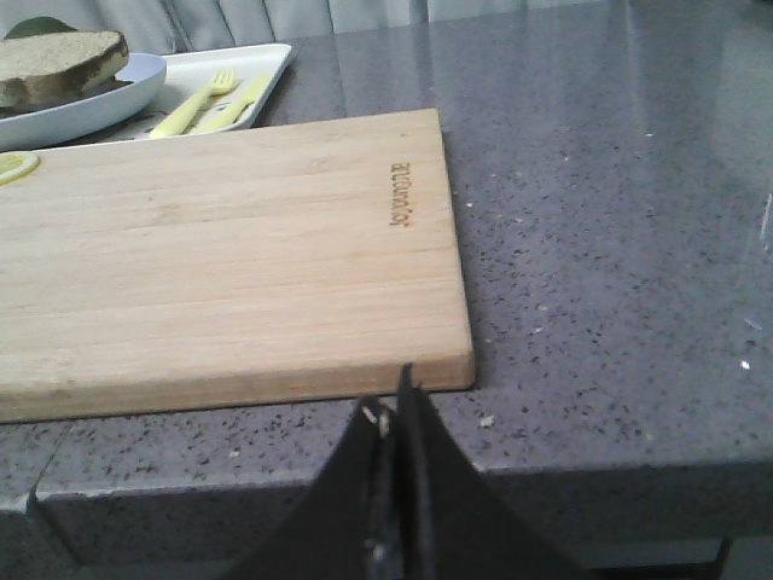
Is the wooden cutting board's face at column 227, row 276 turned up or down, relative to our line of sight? Up
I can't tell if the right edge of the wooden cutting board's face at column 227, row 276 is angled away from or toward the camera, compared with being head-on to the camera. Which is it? Toward
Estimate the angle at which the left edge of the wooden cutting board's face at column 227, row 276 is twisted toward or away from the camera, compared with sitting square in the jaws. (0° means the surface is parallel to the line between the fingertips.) Away by 5 degrees
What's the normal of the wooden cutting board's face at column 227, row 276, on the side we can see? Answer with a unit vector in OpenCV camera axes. x=-0.12, y=-0.81, z=-0.57
